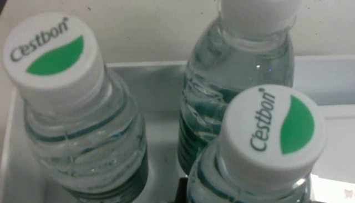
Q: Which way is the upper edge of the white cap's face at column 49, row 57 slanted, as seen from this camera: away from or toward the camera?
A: away
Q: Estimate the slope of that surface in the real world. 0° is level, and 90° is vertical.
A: 4 degrees
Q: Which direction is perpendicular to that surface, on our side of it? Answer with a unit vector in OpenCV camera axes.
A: [0.06, -0.42, -0.90]
